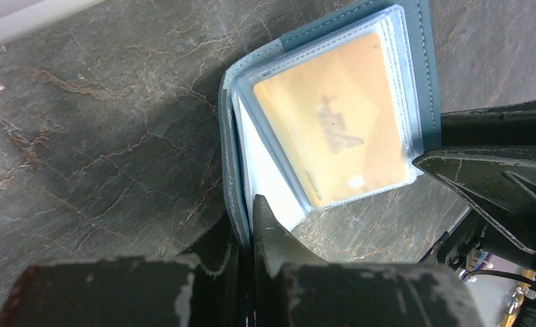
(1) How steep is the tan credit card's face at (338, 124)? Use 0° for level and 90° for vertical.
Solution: 36 deg
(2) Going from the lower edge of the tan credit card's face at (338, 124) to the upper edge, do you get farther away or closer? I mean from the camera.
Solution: closer
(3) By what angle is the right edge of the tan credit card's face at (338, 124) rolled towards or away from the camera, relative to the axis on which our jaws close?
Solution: away by 2 deg
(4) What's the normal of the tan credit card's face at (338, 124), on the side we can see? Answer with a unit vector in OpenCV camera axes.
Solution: (0.08, 0.59, -0.80)
